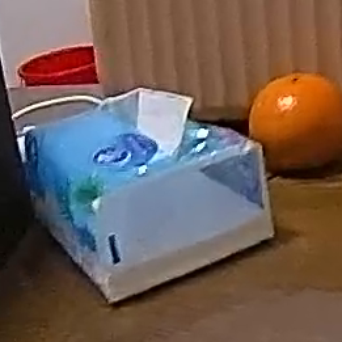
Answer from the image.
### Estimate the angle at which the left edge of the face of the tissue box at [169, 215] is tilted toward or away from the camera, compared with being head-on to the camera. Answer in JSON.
{"direction": "toward", "degrees": 25}

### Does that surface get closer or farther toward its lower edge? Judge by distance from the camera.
Farther.

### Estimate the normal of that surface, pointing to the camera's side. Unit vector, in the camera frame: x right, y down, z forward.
(0.41, 0.16, -0.90)

